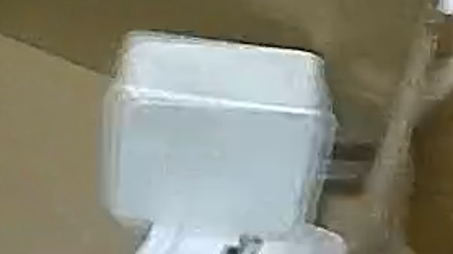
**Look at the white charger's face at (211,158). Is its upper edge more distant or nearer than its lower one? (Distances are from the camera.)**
nearer

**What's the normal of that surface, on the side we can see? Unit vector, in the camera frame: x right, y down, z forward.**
[-0.05, 0.67, -0.74]

